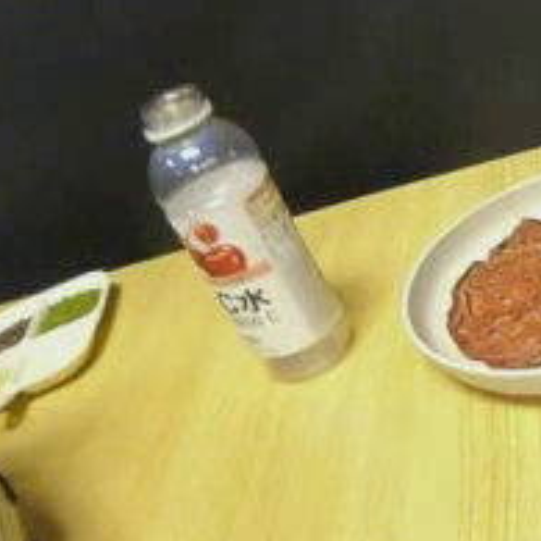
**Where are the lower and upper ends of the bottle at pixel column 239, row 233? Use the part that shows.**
column 321, row 372 and column 164, row 92

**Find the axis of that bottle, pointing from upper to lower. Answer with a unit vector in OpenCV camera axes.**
(0.43, 0.83, 0.34)

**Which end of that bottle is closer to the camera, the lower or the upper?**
upper

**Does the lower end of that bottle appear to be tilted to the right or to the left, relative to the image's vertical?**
right

